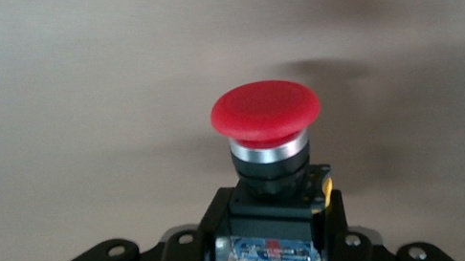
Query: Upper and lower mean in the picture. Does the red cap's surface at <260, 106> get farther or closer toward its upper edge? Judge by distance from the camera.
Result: Farther.
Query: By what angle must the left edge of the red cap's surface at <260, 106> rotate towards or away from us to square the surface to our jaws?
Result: Turn it towards us by 3 deg.
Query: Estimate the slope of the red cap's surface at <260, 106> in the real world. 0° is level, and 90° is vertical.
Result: 78 deg.
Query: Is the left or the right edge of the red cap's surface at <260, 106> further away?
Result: Left.
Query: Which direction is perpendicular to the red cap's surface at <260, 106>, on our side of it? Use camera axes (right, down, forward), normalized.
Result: x=-0.15, y=-0.81, z=-0.56
